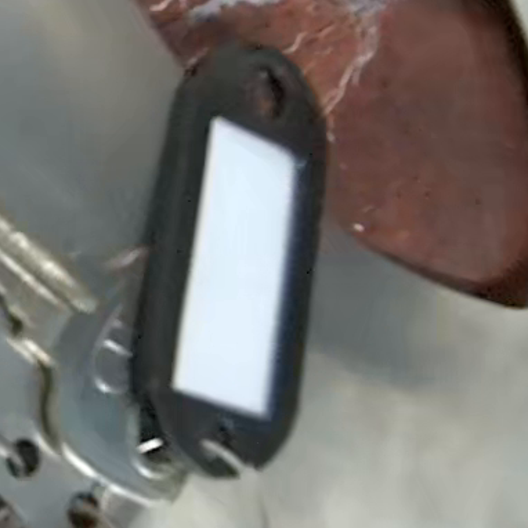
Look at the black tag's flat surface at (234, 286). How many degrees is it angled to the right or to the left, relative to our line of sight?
Right by 40 degrees

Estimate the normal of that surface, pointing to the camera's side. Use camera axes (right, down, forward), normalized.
x=0.67, y=-0.05, z=-0.74

